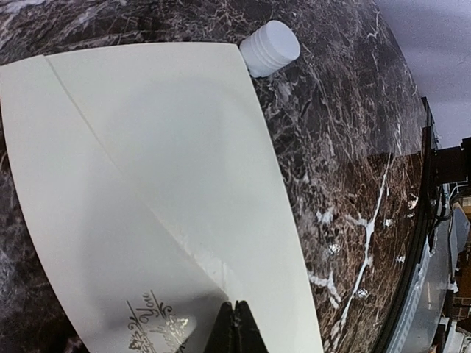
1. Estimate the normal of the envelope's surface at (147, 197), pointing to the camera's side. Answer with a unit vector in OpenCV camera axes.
[0.58, -0.12, -0.81]
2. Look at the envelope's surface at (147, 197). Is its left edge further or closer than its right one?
Closer.
